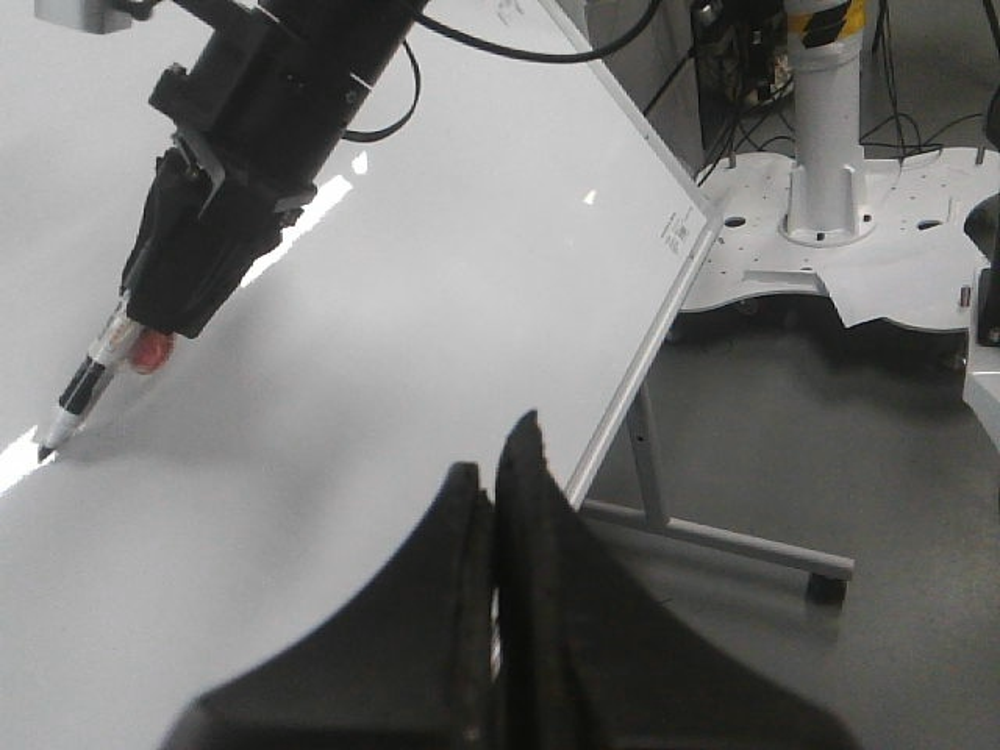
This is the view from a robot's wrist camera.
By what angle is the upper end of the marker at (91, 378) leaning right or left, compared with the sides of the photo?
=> right by 31 deg
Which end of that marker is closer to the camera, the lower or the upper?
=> upper
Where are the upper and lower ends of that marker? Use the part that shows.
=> (139, 298) and (41, 462)
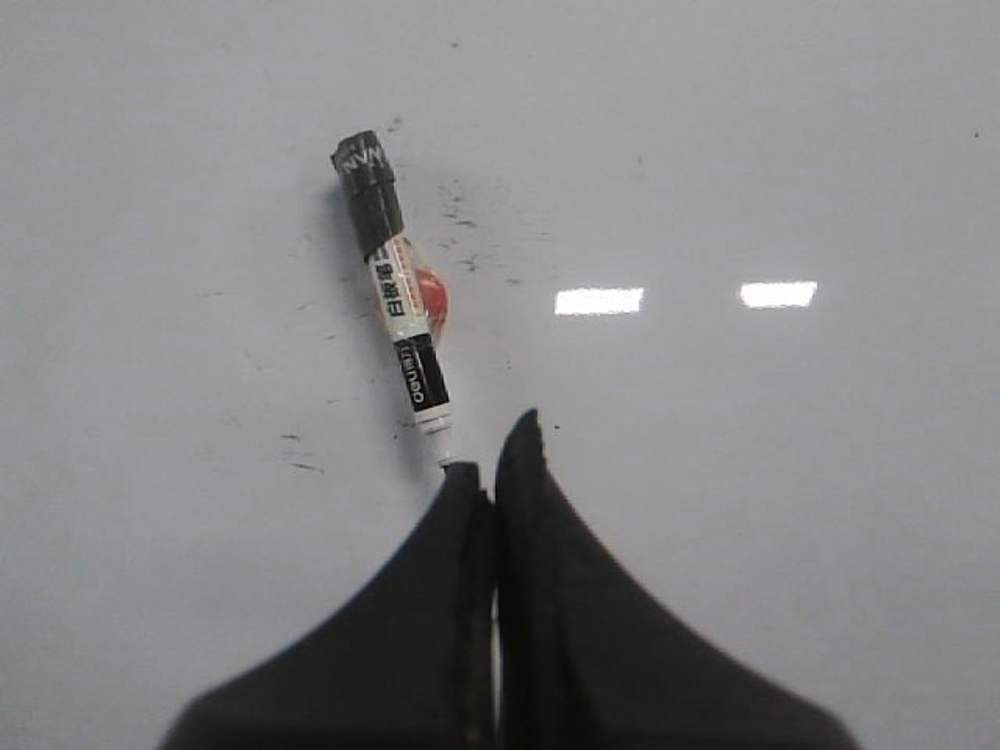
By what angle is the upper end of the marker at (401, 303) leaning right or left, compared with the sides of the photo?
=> left by 16 deg
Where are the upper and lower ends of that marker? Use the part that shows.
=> (352, 134) and (447, 465)
